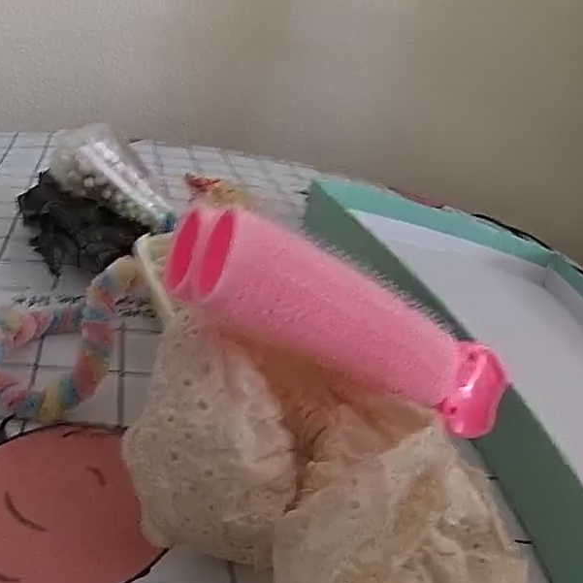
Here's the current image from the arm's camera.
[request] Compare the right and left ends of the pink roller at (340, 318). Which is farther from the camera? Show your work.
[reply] Ends: right (499, 413); left (170, 243)
Axis, left to right (right, down, forward): x=0.71, y=0.32, z=0.63
Result: Right.
